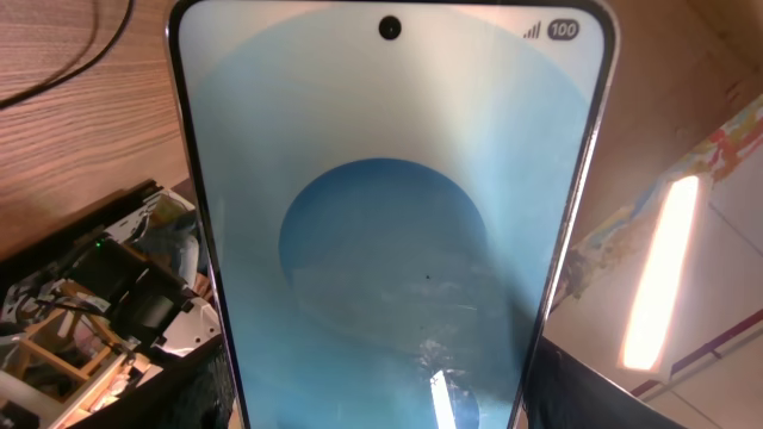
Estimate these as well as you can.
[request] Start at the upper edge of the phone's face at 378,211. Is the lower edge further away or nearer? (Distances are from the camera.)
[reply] further away
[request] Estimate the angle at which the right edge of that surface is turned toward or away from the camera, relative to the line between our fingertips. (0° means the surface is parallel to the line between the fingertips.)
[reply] 0 degrees
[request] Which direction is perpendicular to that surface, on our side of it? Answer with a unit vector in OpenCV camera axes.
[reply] [0.00, 0.41, -0.91]
